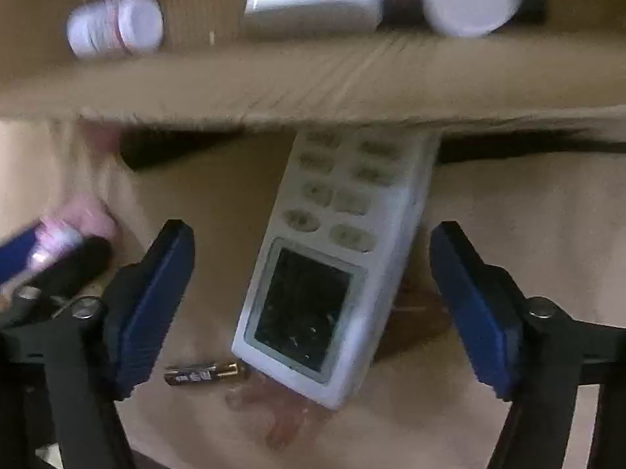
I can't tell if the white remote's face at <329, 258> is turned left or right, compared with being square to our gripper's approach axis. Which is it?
Left.
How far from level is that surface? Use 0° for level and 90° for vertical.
15 deg.
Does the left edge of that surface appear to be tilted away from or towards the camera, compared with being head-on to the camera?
Away.
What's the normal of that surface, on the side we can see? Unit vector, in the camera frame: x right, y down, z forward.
(-0.49, -0.04, -0.87)
